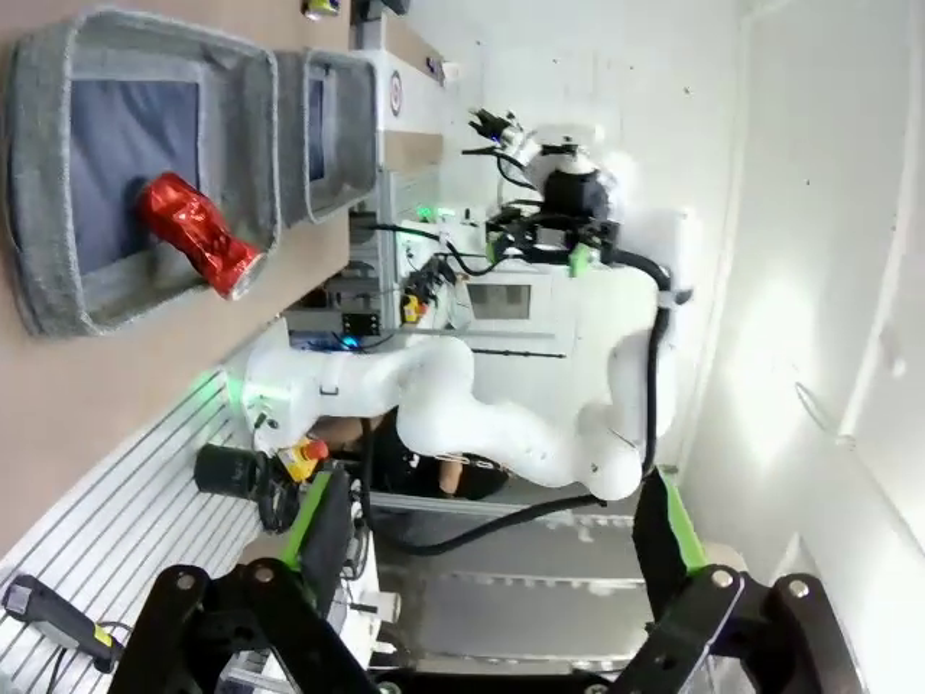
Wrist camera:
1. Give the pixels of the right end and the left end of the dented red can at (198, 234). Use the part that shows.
(250, 285) and (147, 183)
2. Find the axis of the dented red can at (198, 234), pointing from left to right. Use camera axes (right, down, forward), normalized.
[0.73, 0.67, 0.14]
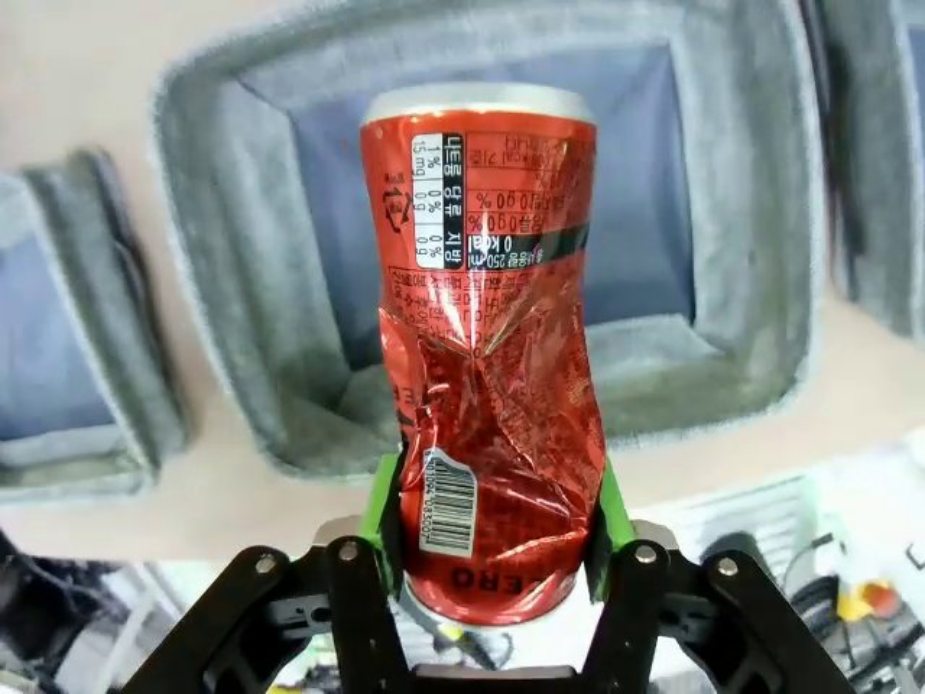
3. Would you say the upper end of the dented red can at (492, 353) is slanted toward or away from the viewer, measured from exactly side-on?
Toward
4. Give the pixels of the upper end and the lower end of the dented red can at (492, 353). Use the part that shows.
(471, 82) and (510, 624)
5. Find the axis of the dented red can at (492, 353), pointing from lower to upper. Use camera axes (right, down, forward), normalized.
[-0.09, -0.94, -0.32]
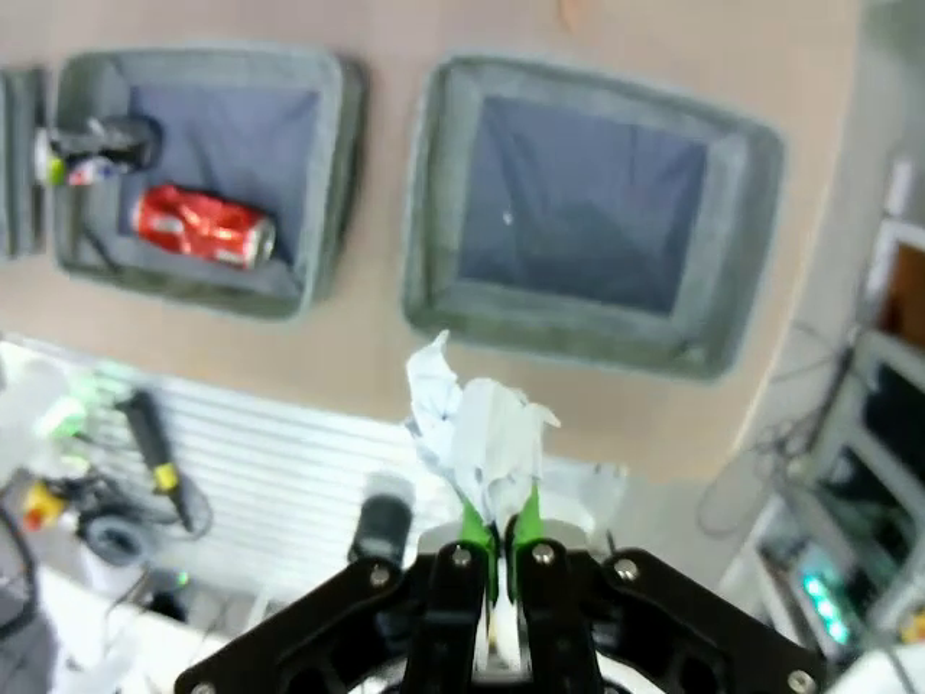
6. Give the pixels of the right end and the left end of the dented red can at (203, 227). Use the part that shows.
(273, 247) and (134, 208)
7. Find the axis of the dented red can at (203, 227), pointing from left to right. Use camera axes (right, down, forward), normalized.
[0.95, 0.30, 0.03]
